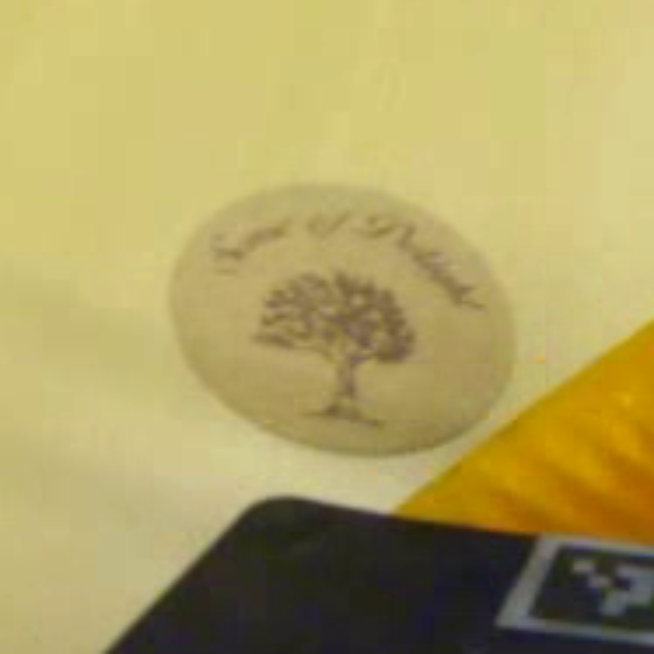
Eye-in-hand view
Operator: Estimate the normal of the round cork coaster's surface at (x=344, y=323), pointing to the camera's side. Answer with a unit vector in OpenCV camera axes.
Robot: [-0.01, -0.36, -0.93]
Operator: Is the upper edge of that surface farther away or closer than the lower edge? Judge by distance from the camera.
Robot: farther away
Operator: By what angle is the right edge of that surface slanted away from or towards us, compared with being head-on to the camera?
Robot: 0°
